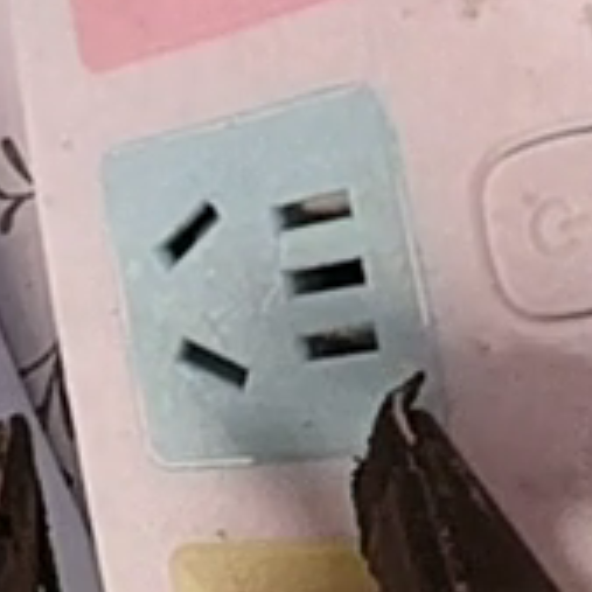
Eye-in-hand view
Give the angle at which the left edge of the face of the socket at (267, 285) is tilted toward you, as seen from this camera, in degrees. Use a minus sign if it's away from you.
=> -33
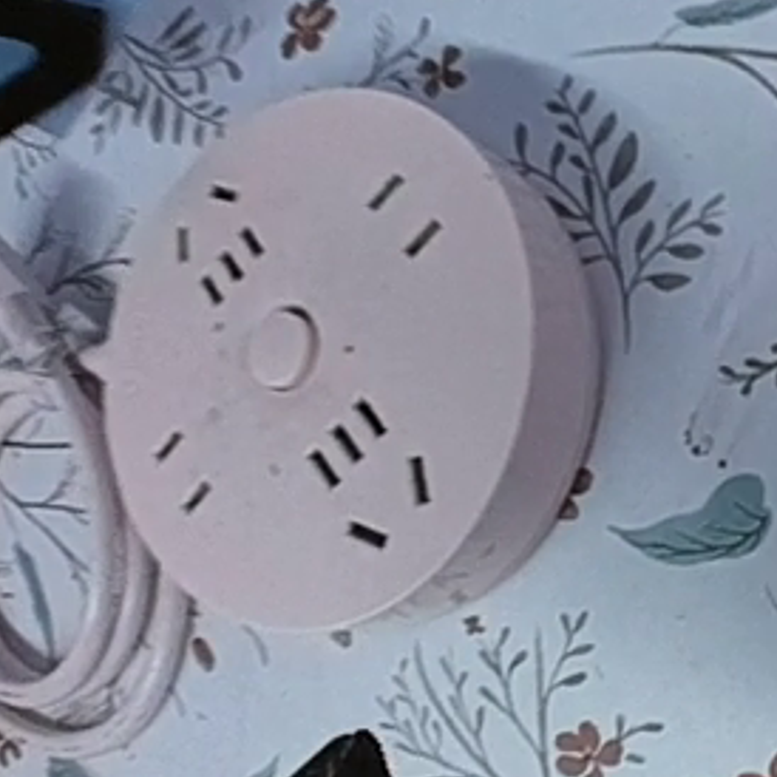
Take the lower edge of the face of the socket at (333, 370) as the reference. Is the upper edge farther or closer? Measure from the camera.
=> farther
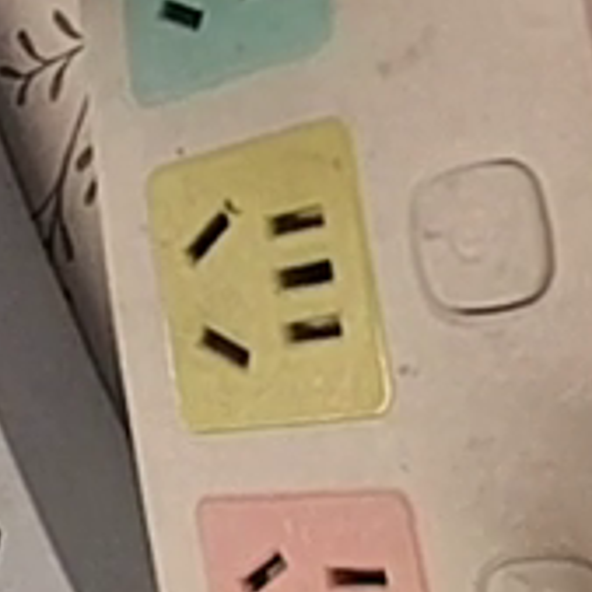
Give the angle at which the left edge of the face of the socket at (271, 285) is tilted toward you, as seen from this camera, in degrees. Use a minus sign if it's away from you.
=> -41
